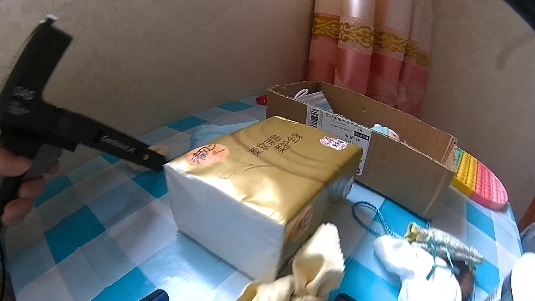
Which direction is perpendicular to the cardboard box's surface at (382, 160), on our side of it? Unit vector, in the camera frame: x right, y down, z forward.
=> (-0.62, 0.36, -0.70)
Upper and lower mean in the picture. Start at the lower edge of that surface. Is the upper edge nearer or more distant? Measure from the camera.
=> nearer
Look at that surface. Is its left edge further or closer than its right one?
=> further
